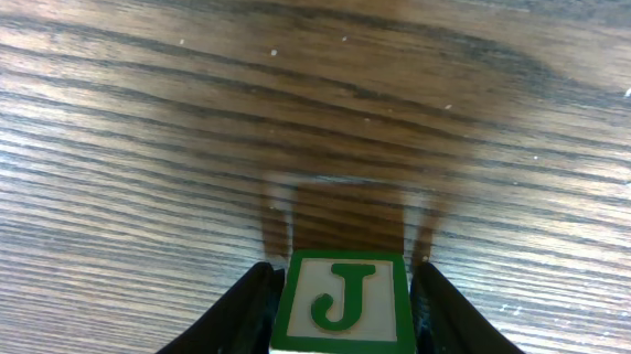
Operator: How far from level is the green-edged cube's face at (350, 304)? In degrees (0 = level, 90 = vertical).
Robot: 85 deg
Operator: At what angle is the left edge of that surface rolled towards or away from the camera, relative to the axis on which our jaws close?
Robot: 1 deg away from the camera
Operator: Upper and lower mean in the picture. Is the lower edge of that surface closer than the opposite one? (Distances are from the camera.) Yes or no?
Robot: yes
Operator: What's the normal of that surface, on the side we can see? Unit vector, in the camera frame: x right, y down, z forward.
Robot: x=-0.04, y=-0.81, z=-0.59
